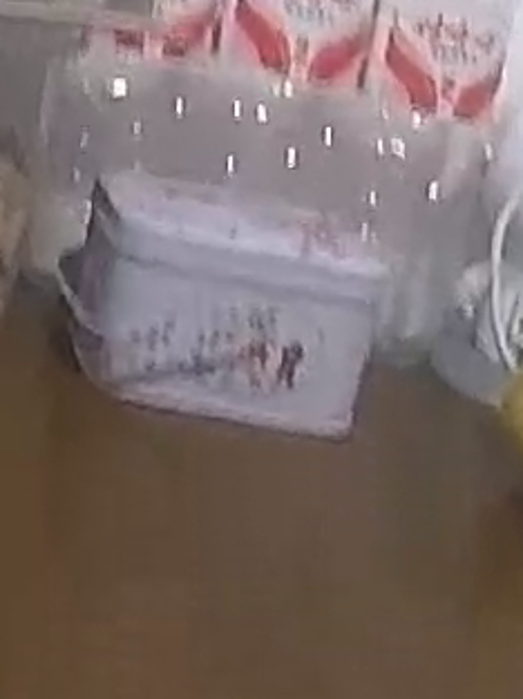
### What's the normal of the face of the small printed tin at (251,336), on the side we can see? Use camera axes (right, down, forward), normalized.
[0.28, 0.33, -0.90]

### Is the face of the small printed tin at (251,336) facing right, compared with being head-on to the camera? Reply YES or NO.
YES

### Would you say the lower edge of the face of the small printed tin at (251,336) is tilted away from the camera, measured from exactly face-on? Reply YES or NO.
YES

